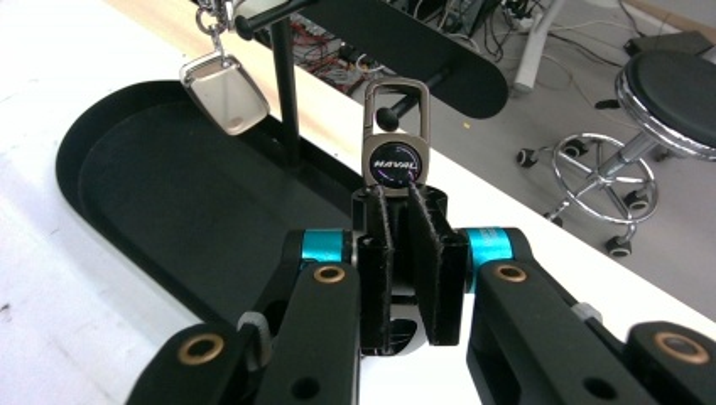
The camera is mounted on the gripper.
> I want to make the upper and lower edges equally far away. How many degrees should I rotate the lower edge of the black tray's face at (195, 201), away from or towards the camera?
turn it 30 deg away from the camera
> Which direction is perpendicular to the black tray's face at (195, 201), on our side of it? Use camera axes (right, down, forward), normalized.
x=0.13, y=-0.48, z=-0.87
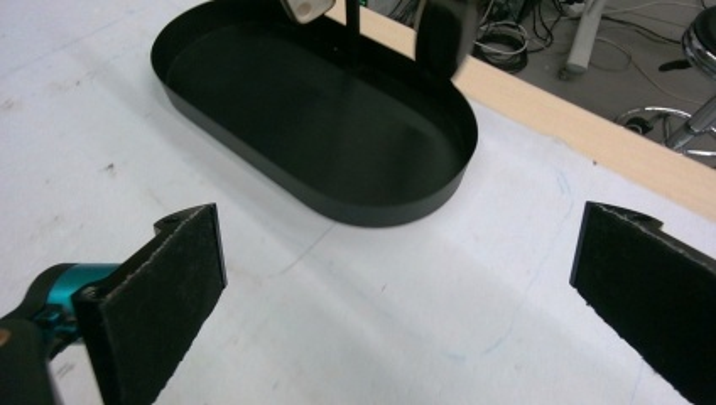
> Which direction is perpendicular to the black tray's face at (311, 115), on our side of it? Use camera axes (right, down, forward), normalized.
x=0.02, y=-0.53, z=-0.85
